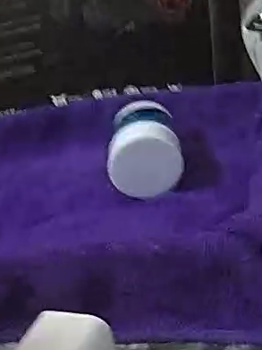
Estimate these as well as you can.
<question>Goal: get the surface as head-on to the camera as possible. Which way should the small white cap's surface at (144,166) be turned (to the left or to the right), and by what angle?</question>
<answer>0 deg</answer>
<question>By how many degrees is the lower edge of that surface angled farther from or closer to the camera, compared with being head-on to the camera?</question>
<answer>Farther from the camera by 17 deg</answer>
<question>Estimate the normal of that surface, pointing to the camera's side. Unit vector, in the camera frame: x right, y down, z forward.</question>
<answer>[-0.01, 0.31, -0.95]</answer>
